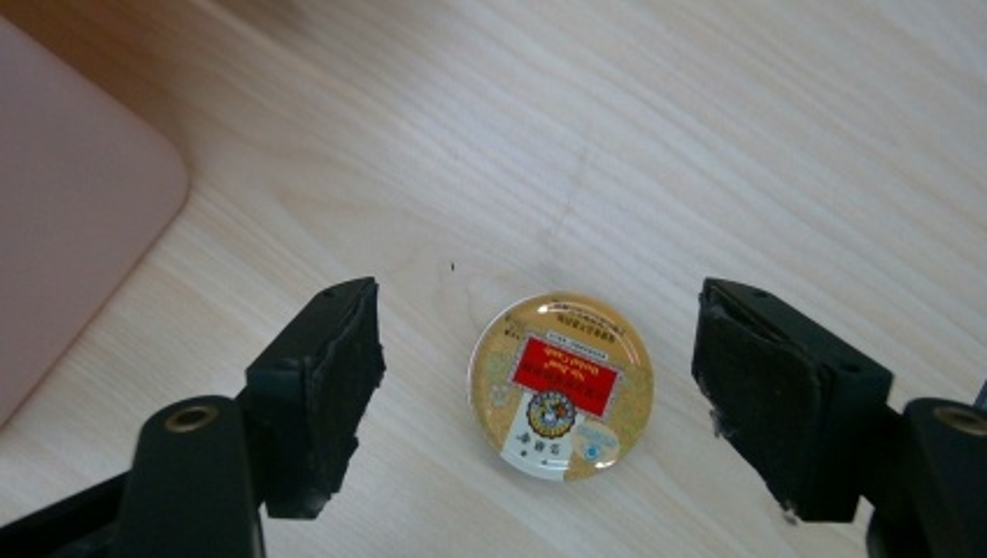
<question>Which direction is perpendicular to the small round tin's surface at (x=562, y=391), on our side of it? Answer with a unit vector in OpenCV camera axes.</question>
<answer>(0.05, -0.13, -0.99)</answer>
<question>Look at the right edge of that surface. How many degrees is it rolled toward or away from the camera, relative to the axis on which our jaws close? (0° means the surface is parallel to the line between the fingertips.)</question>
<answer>away by 2°</answer>
